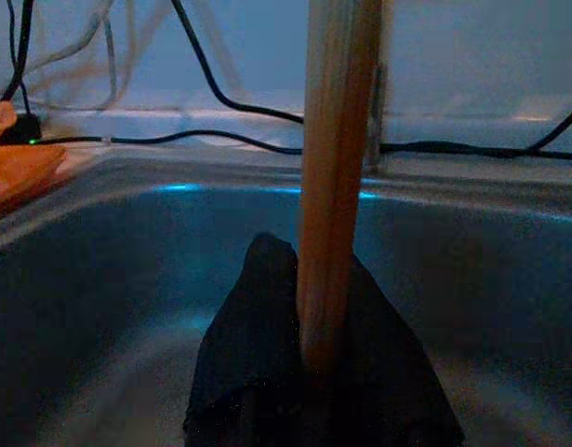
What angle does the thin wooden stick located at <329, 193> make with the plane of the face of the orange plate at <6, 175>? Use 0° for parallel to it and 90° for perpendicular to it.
43 deg.
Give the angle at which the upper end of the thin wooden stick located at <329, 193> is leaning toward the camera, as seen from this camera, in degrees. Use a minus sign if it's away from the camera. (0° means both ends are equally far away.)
7
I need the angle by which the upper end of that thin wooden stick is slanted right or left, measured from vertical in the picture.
4 deg right.
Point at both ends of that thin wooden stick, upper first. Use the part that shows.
<343, 0> and <316, 372>
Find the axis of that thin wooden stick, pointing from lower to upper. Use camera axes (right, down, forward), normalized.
x=0.05, y=-0.98, z=-0.18
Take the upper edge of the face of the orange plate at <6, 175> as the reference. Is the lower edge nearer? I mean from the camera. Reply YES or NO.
YES
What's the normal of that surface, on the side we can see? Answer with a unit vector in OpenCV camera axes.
x=0.42, y=-0.54, z=-0.73
